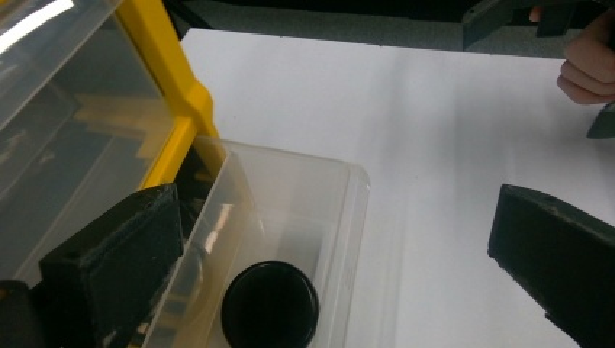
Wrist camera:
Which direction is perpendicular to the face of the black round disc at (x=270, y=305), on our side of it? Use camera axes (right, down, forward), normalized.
x=-0.04, y=-0.47, z=-0.88
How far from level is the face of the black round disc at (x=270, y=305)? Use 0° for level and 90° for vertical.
4 deg
